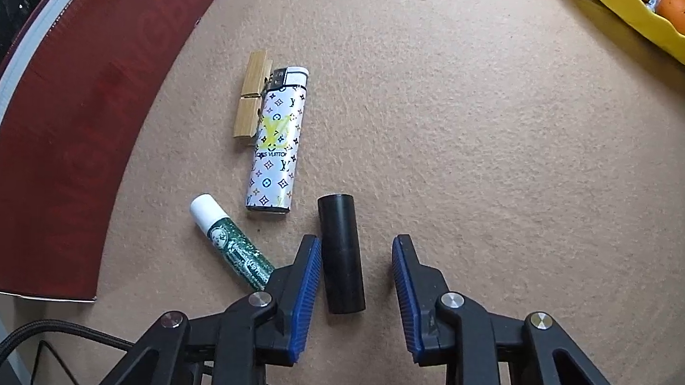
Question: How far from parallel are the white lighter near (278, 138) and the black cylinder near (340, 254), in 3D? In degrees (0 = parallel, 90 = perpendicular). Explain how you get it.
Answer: Ends: lower (267, 212); upper (291, 65)
Axis, upper to lower (right, down, forward): (-0.06, 0.97, -0.25)
Other ends: upper (334, 194); lower (347, 313)
Other axis, lower to upper: (-0.10, -0.98, 0.15)
Result: 11 deg

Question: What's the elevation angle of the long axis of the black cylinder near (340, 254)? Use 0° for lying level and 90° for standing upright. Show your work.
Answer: Ends: upper (334, 194); lower (347, 313)
Axis, lower to upper (right, down, forward): (-0.10, -0.98, 0.15)
Up: (-0.13, -0.25, -0.96)
Result: 7 deg

